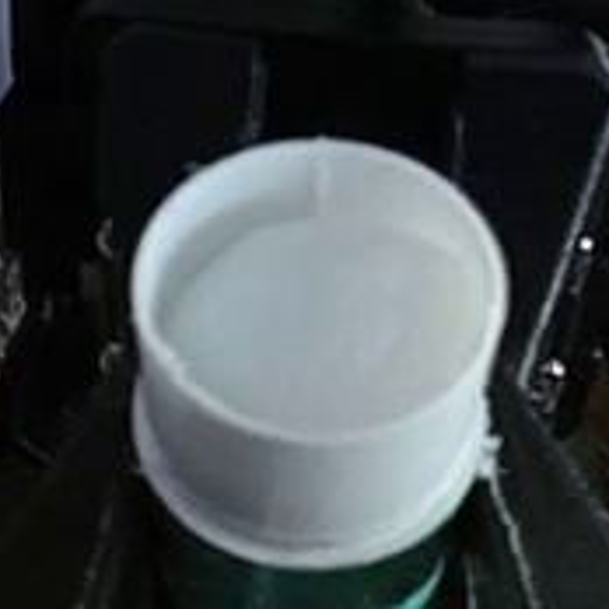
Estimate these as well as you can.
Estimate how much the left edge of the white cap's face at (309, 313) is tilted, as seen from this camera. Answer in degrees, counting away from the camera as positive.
-2
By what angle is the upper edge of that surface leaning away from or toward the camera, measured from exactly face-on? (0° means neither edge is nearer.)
Away from the camera by 17°.
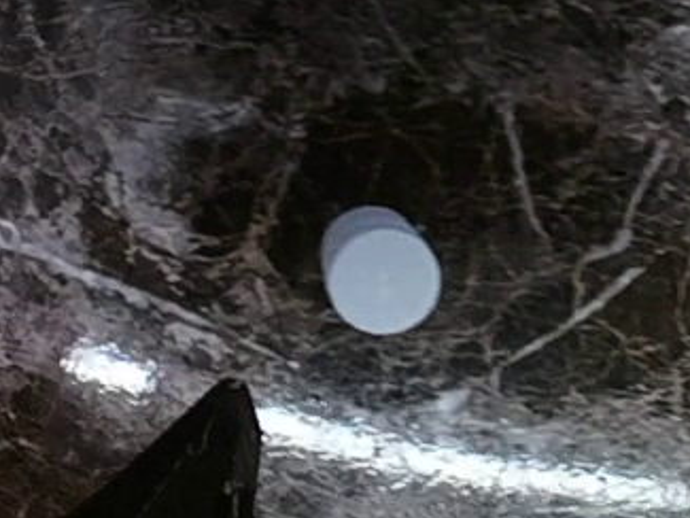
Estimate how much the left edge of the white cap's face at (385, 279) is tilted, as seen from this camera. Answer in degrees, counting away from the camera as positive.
-7
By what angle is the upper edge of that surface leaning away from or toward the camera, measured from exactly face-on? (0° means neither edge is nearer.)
Toward the camera by 15°.
